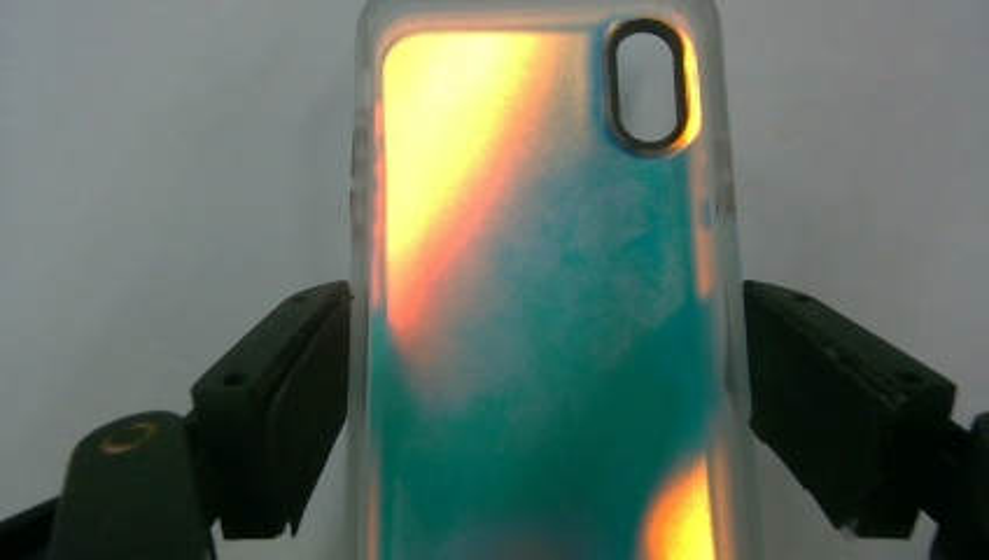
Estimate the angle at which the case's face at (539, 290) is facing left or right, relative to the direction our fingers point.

left by 1 deg

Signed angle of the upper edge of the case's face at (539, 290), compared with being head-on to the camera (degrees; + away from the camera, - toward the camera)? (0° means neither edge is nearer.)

6

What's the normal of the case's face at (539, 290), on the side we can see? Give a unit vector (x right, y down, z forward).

x=-0.03, y=-0.12, z=-0.99

